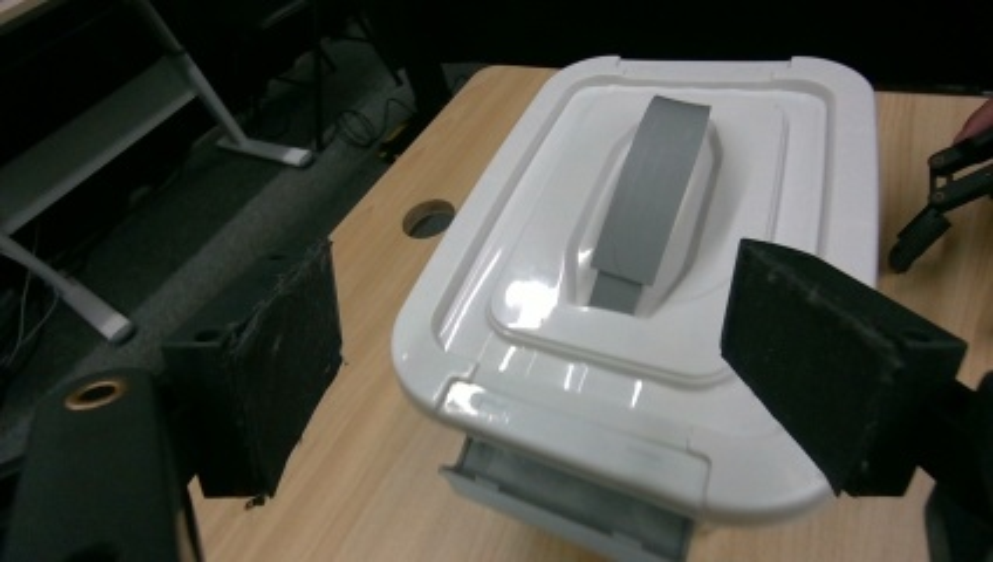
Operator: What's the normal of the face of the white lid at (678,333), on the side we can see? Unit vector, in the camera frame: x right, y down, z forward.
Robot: x=-0.21, y=-0.64, z=-0.74
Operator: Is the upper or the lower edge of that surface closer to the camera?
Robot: the lower edge
